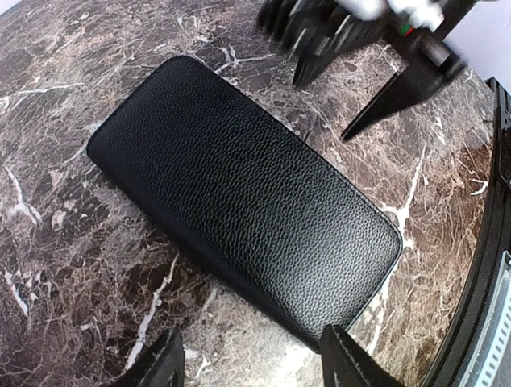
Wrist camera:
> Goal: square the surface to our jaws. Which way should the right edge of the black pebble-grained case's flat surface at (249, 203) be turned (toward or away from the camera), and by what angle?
turn it toward the camera by 2°
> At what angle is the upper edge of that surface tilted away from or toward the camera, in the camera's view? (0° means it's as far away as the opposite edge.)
away from the camera by 7°
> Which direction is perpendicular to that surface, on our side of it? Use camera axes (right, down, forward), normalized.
(0.05, -0.17, -0.98)
